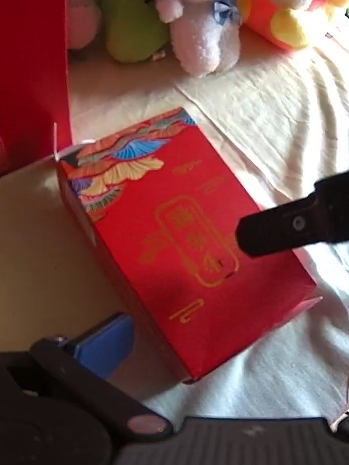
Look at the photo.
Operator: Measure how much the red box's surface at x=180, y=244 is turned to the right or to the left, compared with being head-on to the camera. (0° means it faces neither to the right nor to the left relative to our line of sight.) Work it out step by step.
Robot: Normal (right, down, forward): (0.10, -0.42, -0.90)
Result: to the right by 7°
